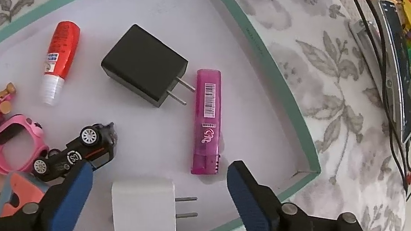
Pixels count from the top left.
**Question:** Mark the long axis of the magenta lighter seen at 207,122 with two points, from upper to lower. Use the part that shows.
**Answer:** 208,69 and 205,175

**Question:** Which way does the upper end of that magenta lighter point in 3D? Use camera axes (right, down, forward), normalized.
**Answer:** [0.02, -0.99, 0.17]

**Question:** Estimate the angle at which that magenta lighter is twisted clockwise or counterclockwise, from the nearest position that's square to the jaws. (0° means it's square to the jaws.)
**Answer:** clockwise by 4°

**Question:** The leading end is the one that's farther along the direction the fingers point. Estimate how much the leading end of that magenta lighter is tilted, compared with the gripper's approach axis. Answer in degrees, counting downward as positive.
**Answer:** -63

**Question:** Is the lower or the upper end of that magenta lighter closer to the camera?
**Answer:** the lower end

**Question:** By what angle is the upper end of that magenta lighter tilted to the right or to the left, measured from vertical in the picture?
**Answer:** to the right by 2°

